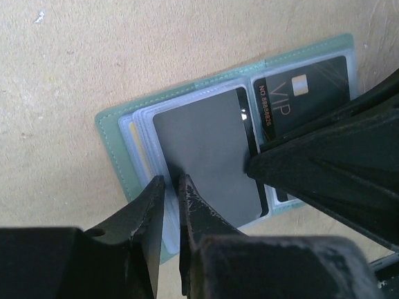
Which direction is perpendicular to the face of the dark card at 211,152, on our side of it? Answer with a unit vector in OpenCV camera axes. [0.23, 0.30, -0.93]
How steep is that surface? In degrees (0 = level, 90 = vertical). 2 degrees.
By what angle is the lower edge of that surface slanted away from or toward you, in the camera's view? 19 degrees away from me.
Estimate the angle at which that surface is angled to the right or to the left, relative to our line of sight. 16 degrees to the right.
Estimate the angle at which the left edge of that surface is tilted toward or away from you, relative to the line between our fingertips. 10 degrees toward me.
